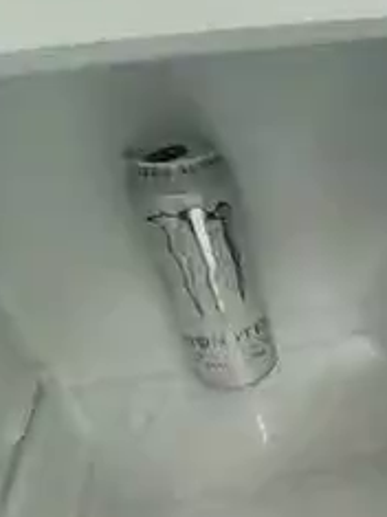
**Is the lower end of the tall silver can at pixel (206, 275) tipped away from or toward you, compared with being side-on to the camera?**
Away from me.

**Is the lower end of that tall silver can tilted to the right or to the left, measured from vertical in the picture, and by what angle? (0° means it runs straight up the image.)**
To the right by 17 deg.

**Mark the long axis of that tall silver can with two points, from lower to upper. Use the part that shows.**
(240, 387) and (167, 144)

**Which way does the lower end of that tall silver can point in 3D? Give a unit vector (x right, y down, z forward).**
[0.22, 0.88, 0.41]

